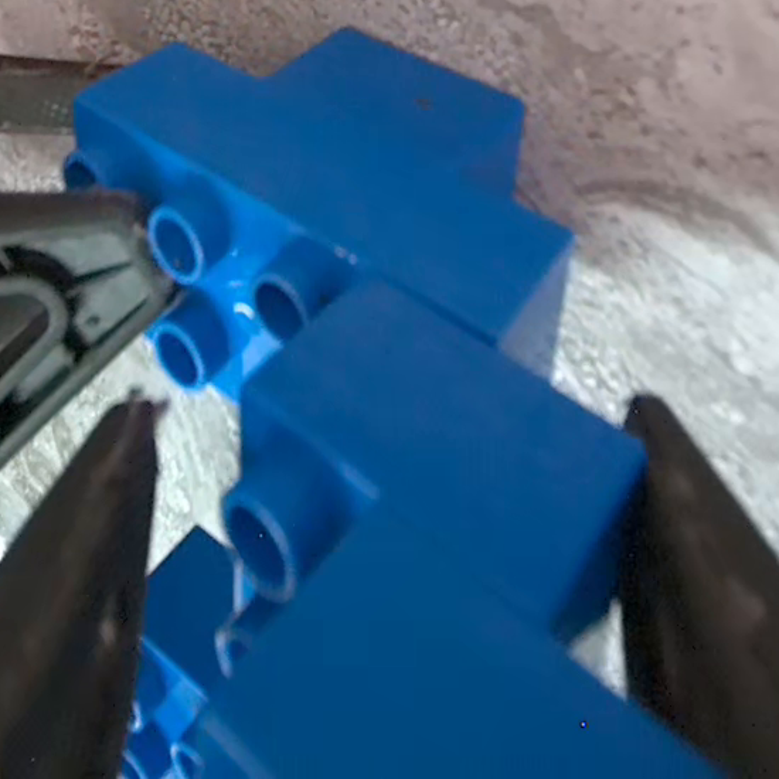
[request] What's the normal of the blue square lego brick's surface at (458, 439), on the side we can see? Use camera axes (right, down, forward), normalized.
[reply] (0.04, -0.64, -0.77)
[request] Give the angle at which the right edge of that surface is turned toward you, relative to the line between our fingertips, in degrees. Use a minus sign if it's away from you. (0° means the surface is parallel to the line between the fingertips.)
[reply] -1
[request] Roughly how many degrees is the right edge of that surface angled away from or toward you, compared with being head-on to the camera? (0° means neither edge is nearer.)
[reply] away by 6 degrees
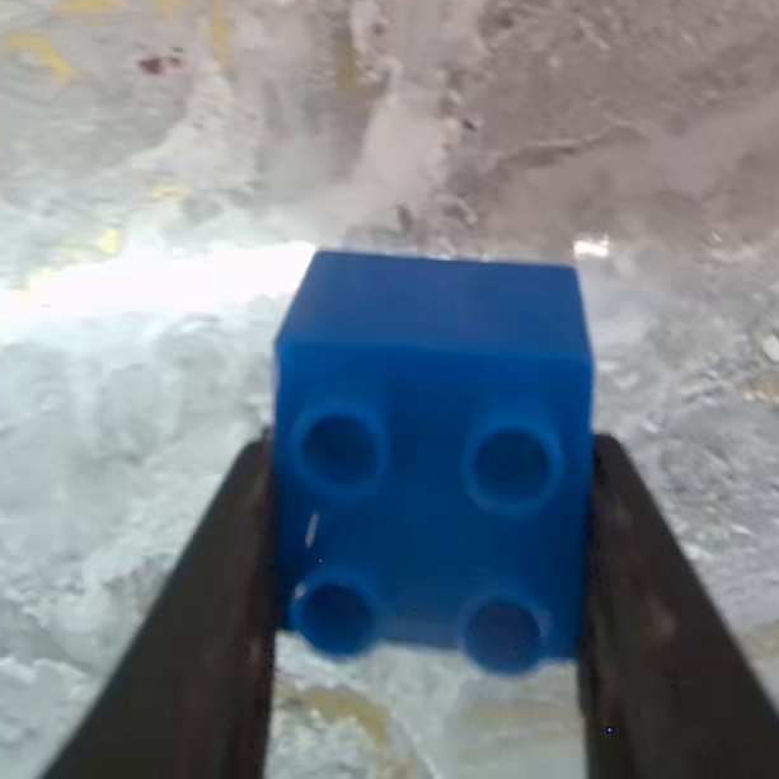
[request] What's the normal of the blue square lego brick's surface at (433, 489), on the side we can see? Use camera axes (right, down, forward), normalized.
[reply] (-0.09, 0.35, -0.93)
